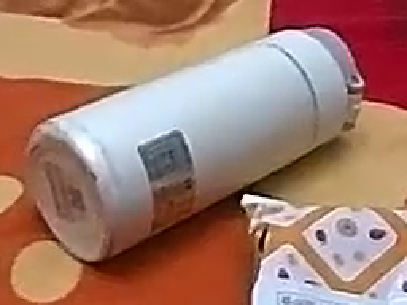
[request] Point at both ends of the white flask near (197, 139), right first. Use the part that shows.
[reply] (355, 63) and (38, 215)
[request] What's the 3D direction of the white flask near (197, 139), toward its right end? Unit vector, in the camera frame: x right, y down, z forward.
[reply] (0.74, -0.36, 0.57)
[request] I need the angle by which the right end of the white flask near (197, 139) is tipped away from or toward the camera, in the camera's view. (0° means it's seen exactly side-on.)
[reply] 36 degrees away from the camera
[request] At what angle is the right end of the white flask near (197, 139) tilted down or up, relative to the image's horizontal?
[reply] 26 degrees up
